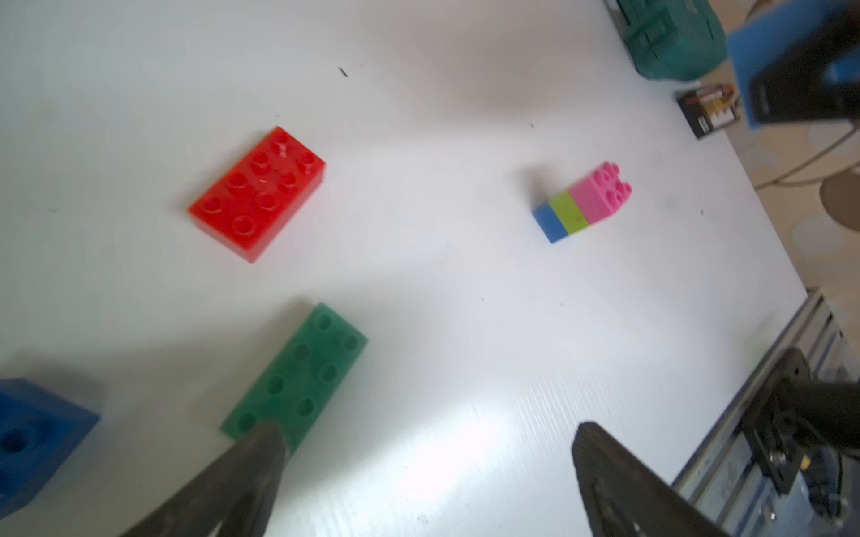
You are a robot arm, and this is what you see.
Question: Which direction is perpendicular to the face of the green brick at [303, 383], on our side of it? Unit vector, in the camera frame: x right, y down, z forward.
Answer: (0.46, -0.28, -0.84)

